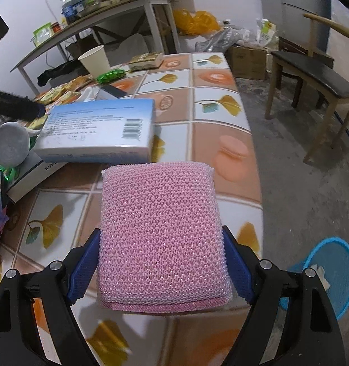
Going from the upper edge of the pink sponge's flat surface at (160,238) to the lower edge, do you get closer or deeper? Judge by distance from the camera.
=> Closer.
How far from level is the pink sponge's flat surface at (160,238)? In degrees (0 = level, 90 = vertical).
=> 9 deg.
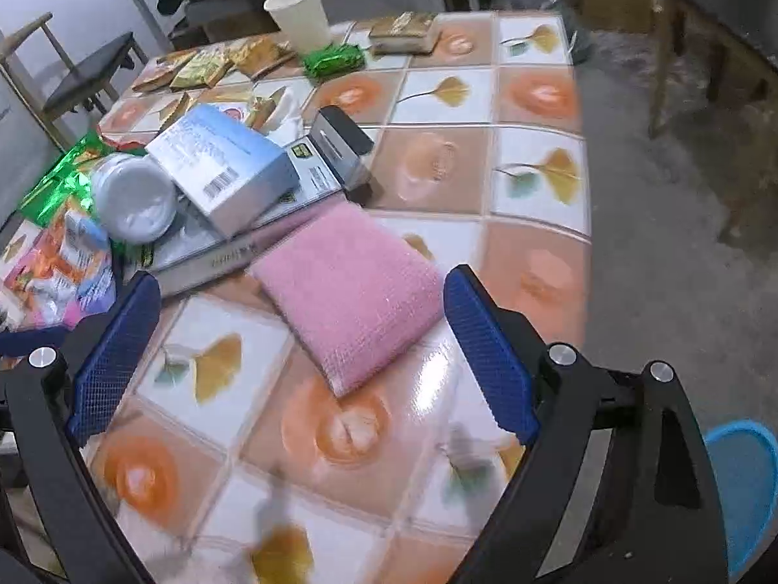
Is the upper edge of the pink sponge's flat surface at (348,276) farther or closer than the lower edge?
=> Farther.
